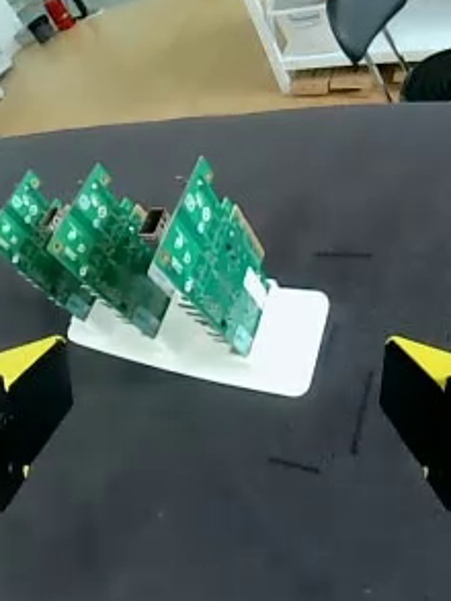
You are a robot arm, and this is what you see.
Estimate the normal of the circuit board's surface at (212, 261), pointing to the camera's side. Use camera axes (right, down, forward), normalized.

(0.86, 0.10, -0.49)

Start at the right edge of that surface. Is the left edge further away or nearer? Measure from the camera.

nearer

